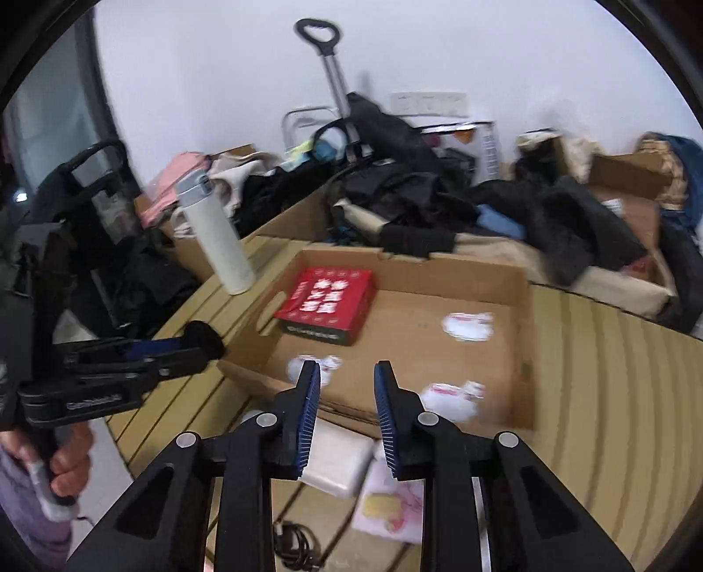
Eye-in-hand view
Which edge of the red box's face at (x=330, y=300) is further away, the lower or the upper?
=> the upper edge
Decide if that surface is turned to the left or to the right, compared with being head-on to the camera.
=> to the left
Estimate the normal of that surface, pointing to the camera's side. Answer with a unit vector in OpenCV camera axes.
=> x=-0.19, y=-0.73, z=-0.66
